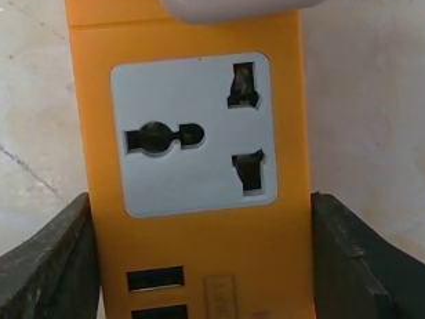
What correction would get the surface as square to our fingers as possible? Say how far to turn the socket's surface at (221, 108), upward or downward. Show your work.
Normal (right, down, forward): x=0.07, y=0.24, z=-0.97
Fingers: x=0.02, y=-0.80, z=0.60
Result: turn it downward by 39 degrees

